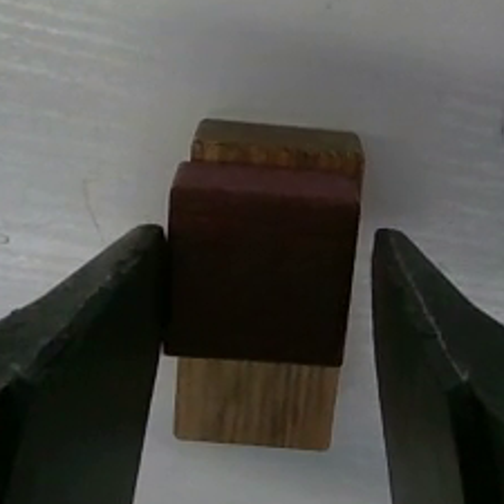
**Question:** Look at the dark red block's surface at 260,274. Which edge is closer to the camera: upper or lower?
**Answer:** Upper

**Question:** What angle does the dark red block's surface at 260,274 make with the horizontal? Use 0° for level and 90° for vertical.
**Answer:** 2°

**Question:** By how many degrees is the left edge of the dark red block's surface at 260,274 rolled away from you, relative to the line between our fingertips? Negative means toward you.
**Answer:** 0

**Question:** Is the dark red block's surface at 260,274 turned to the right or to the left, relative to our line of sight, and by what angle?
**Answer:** 3° left

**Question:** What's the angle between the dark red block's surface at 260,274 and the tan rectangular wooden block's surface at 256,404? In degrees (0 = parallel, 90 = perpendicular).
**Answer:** 2°

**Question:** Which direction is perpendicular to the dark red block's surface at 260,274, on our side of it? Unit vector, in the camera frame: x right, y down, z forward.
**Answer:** [-0.06, 0.41, -0.91]

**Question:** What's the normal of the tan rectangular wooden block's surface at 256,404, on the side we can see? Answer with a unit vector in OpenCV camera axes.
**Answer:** [-0.05, 0.44, -0.89]

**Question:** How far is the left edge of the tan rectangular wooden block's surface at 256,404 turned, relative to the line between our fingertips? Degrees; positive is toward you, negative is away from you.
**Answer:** 0

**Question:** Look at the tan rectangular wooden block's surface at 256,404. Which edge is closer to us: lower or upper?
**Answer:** Upper

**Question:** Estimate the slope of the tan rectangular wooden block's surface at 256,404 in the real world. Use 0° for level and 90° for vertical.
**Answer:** 3°

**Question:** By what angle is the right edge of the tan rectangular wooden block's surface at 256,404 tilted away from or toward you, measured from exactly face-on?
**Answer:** 3° toward

